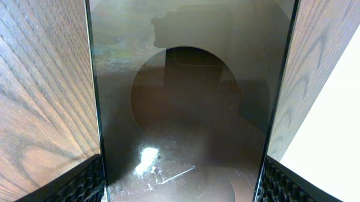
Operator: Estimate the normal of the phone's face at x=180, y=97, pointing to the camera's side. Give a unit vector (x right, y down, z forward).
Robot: x=-0.06, y=0.27, z=-0.96
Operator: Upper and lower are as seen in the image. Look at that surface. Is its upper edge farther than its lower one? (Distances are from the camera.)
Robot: No.
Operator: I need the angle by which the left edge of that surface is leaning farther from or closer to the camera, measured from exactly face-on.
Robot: 3° farther.
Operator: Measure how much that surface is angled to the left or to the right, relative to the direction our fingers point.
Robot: 3° left.
